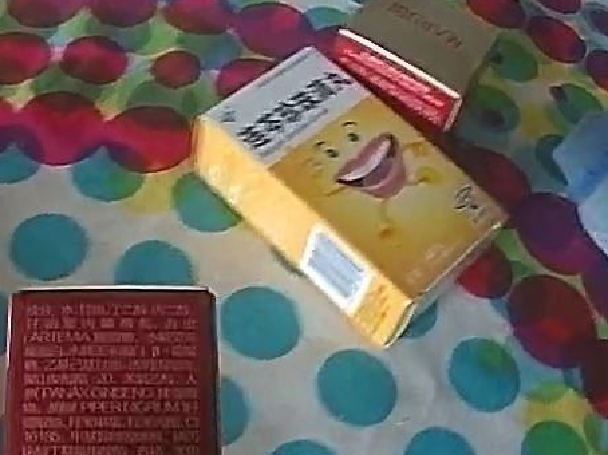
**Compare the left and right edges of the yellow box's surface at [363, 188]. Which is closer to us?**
Left

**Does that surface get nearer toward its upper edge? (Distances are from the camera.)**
No

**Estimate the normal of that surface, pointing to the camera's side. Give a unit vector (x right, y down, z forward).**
(0.18, -0.53, -0.83)

